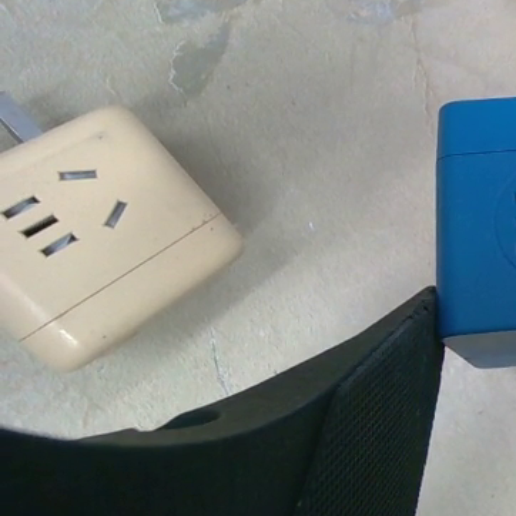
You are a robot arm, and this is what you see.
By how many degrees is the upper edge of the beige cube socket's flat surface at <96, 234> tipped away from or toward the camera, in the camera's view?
4° away from the camera
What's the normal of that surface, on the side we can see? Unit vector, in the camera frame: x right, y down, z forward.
(0.16, -0.03, -0.99)
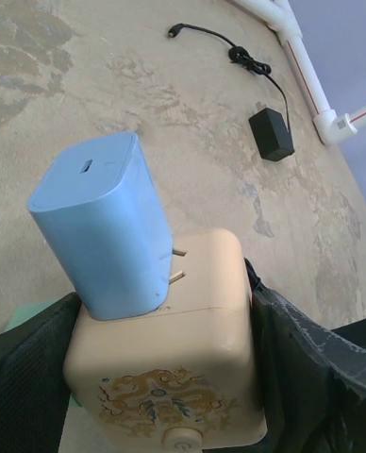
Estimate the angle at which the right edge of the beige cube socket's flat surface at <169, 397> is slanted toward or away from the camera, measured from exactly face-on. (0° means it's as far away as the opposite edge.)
6° toward the camera
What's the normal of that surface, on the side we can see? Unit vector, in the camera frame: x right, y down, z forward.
(-0.04, 0.53, -0.85)
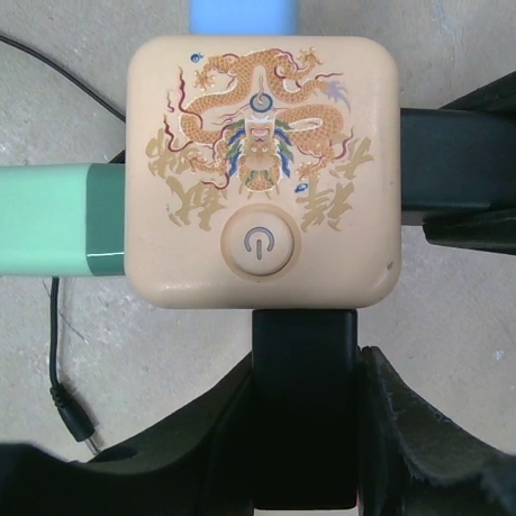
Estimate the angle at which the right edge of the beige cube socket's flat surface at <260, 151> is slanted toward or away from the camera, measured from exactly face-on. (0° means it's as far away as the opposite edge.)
7° toward the camera
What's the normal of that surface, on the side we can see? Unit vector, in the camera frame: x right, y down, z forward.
(-0.13, -0.06, -0.99)
